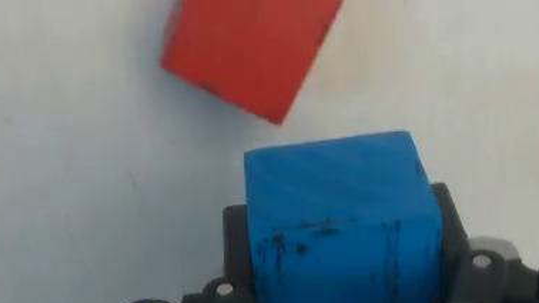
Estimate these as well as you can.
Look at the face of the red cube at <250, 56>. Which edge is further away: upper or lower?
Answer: Lower
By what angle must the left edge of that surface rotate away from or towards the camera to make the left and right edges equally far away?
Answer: Turn it away from the camera by 1°
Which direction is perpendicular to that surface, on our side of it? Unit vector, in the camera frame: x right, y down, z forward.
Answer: [0.03, 0.44, -0.90]
